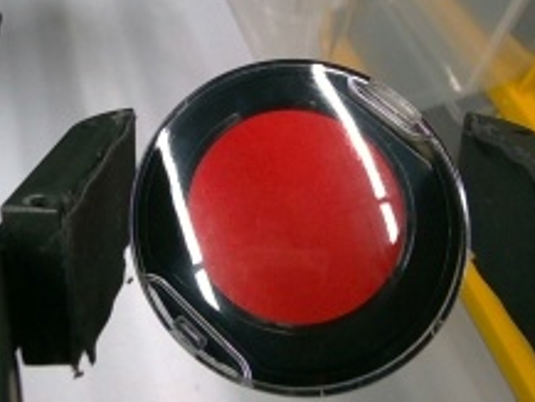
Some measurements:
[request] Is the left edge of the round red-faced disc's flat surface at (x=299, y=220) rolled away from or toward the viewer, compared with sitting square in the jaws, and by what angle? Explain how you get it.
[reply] Normal (right, down, forward): [0.03, -0.20, -0.98]
Line between the fingertips: [1.00, 0.00, 0.05]
Result: 1° away from the viewer
